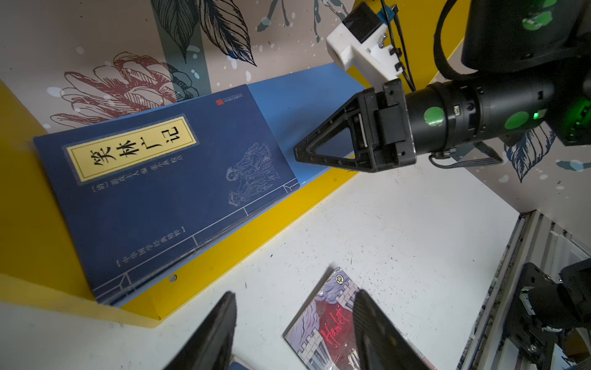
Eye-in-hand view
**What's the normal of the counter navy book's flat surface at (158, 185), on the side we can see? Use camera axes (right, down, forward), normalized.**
x=0.36, y=-0.37, z=-0.86

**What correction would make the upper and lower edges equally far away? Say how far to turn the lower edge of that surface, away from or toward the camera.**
turn it 22 degrees away from the camera

